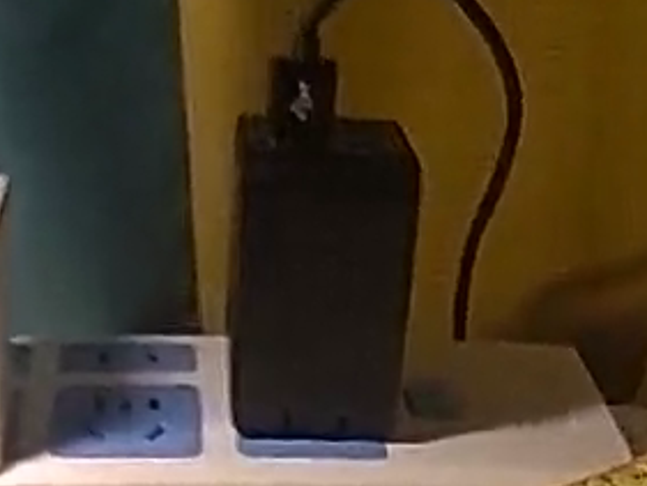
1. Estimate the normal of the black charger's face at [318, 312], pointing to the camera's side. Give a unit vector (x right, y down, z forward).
[-0.04, 0.36, -0.93]
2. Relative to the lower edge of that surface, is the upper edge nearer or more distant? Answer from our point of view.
nearer
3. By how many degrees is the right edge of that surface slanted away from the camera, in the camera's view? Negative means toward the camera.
-2
